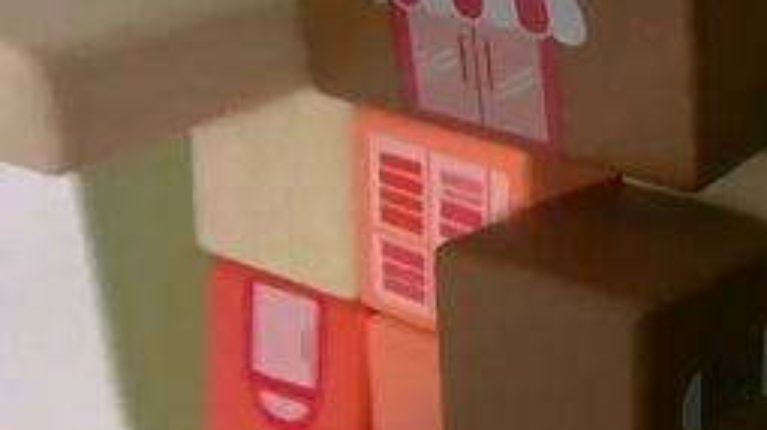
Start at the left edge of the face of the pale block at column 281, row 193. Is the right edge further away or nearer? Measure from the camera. nearer
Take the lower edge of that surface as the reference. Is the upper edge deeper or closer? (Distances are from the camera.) closer
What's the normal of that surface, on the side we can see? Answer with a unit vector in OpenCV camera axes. [-0.66, 0.20, -0.72]
